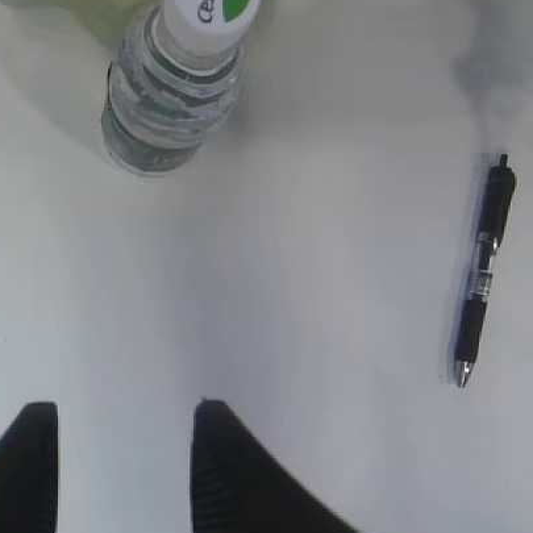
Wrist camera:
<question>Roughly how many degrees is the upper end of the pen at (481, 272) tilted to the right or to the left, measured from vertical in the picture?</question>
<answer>11° right</answer>
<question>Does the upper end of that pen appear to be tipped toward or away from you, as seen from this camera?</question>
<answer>away</answer>
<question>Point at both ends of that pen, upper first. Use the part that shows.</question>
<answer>(504, 154) and (459, 387)</answer>
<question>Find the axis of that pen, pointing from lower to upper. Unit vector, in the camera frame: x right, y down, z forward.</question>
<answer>(0.19, -0.98, 0.10)</answer>
